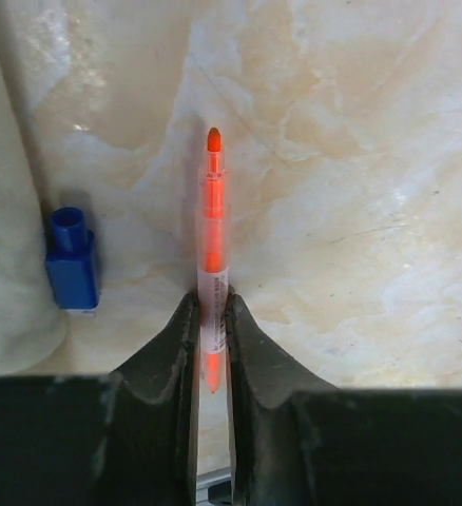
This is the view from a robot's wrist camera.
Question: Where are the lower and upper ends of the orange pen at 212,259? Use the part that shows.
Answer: 213,392 and 212,128

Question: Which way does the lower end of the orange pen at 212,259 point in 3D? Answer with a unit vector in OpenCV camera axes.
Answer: (-0.03, 0.74, 0.68)

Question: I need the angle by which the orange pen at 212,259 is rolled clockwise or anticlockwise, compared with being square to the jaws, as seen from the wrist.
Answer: clockwise by 1 deg

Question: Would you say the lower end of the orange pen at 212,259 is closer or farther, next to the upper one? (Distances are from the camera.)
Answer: farther

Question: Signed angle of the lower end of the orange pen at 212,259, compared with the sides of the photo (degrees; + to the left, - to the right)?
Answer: 0

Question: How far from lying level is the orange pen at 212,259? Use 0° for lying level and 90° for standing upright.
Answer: 3 deg

